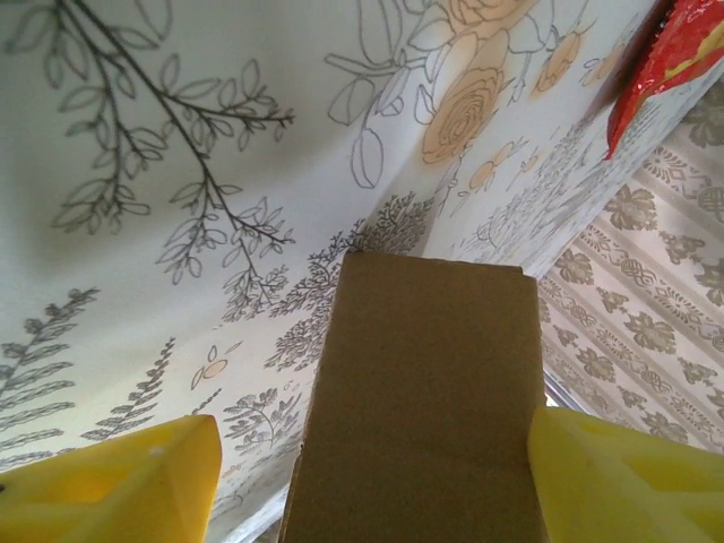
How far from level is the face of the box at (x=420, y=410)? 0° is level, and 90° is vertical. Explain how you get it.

Normal (right, down, forward): (0.06, -0.51, -0.86)
Up: (0.64, 0.69, -0.34)
Result: 89 deg

